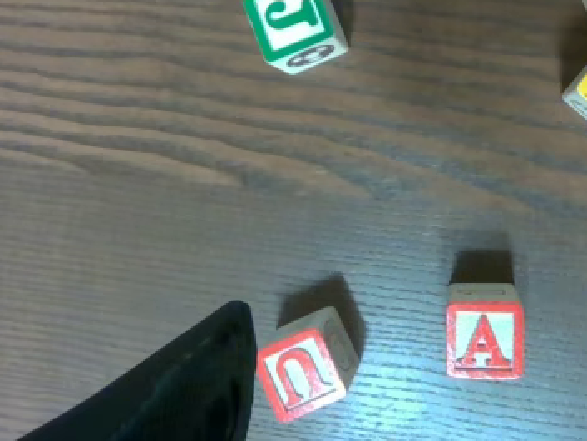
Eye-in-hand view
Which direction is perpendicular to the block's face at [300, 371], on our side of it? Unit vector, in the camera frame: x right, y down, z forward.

(-0.27, 0.13, -0.96)

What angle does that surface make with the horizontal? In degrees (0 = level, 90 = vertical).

2°.

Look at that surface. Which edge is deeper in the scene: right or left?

The left edge.

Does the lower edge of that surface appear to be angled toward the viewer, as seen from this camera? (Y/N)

N

